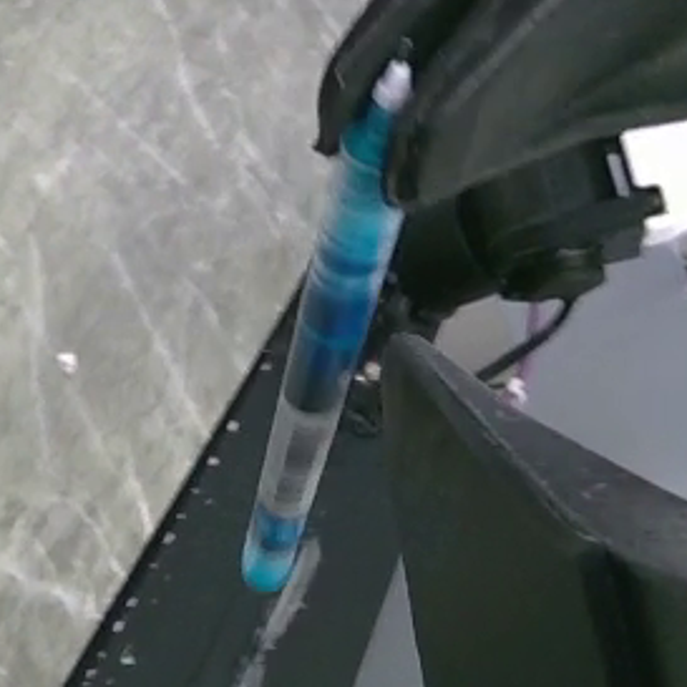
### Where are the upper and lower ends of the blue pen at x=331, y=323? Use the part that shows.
x=395, y=60 and x=264, y=592

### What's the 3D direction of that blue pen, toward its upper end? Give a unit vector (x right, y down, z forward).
(0.17, -0.64, -0.75)

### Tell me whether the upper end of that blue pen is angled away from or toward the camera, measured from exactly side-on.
Toward the camera.

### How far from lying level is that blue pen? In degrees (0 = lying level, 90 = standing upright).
53 degrees.

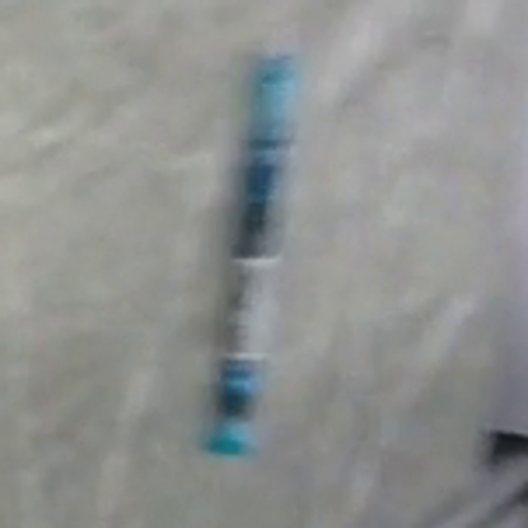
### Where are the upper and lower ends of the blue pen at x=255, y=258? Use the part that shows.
x=279, y=54 and x=231, y=454

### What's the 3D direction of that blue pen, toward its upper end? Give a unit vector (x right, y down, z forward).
(0.07, -0.99, -0.08)

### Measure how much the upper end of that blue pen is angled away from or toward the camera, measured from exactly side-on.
5 degrees toward the camera.

